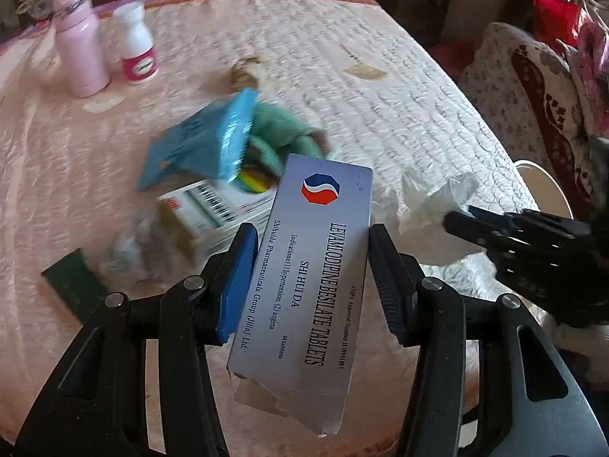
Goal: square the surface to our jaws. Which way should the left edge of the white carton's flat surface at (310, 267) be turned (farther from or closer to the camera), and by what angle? turn it farther from the camera by 2°
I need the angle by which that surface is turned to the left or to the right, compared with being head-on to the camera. right by 3°
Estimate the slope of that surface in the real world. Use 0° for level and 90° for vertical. 8°
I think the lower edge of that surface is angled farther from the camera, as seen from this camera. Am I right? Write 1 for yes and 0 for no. 0
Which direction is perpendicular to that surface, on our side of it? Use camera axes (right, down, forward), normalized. (0.03, -0.45, -0.89)
